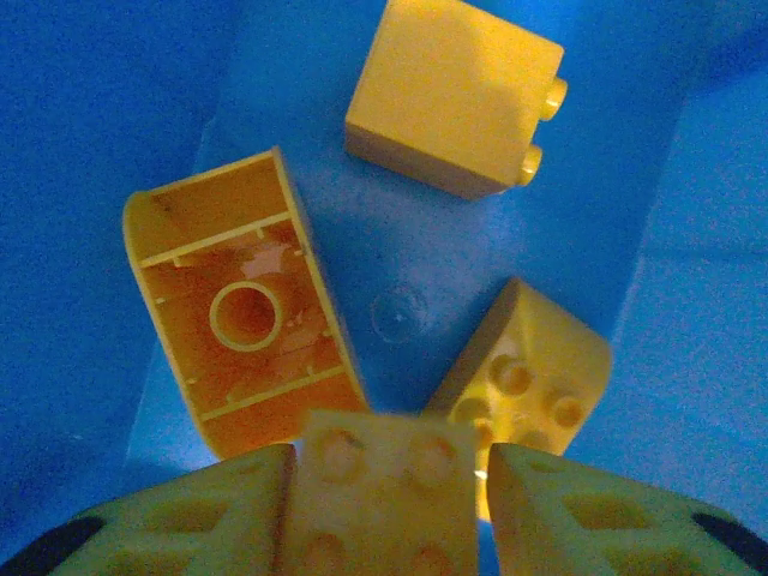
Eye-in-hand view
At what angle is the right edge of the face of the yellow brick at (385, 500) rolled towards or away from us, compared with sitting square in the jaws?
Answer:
4 deg away
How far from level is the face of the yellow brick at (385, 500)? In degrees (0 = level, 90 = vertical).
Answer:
27 deg
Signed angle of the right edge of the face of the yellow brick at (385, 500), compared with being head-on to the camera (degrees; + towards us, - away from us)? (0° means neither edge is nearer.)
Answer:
-3
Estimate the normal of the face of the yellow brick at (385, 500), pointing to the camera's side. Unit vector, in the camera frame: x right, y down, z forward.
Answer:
[0.04, -0.36, -0.93]
